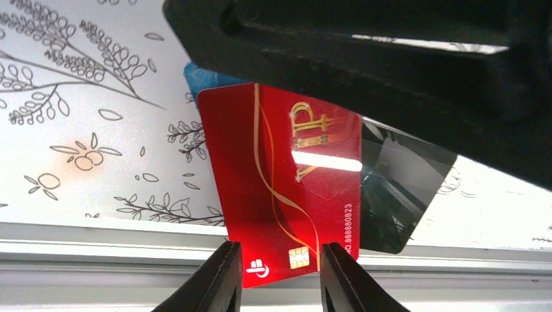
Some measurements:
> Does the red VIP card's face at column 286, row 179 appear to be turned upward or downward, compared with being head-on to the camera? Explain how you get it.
Normal (right, down, forward): x=0.18, y=0.39, z=-0.90
Result: Downward
